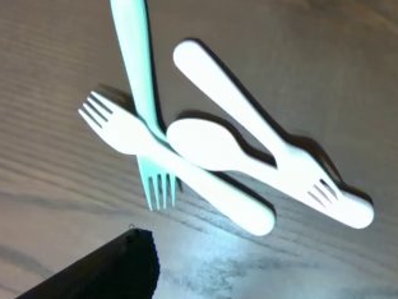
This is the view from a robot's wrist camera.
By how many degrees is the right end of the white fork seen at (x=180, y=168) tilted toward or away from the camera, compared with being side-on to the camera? 1° toward
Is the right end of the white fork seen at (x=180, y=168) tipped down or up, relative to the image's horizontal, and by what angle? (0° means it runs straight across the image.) 33° down
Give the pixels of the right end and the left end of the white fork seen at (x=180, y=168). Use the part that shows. (x=271, y=228) and (x=82, y=103)
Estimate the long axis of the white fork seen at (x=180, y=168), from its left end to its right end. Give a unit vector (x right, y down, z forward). (0.82, 0.57, -0.01)
